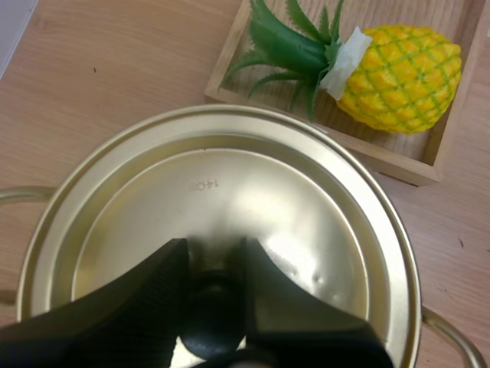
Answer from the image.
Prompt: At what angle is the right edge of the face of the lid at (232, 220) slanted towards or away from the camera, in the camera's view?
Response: 4 deg towards

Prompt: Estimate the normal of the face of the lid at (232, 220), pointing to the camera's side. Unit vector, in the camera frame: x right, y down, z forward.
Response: [-0.02, -0.10, -0.99]

